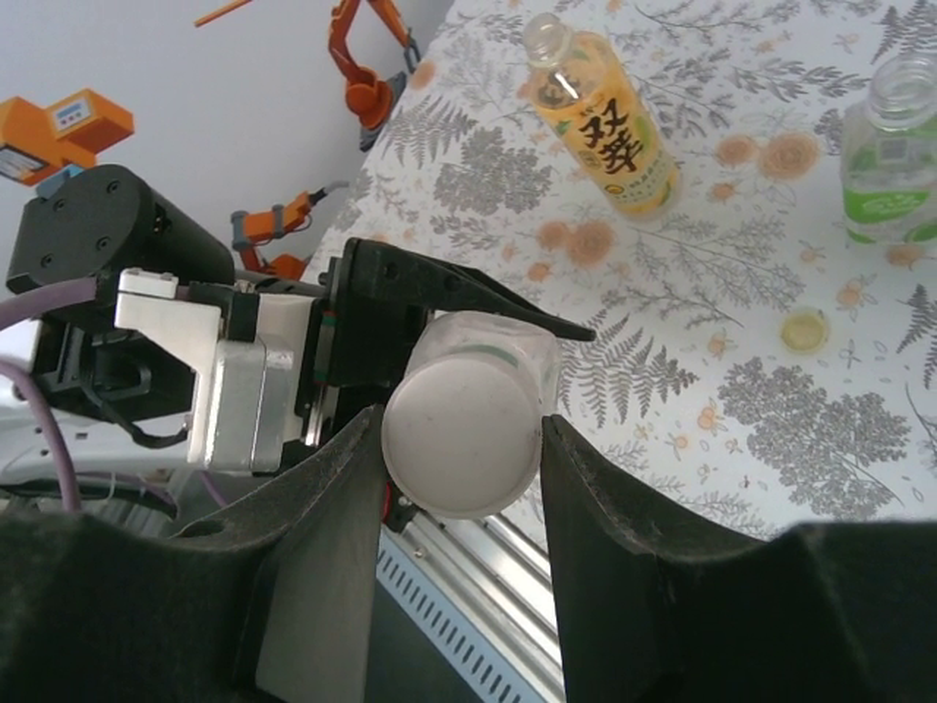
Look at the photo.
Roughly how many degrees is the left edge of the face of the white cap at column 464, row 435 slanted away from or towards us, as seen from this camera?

3° away

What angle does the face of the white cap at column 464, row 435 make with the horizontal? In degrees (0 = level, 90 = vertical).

37°

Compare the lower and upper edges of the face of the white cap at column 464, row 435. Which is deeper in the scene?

lower

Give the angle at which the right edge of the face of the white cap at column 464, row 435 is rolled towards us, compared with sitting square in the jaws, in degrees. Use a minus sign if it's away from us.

2

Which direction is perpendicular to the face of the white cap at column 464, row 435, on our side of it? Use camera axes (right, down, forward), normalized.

(-0.05, 0.08, -1.00)

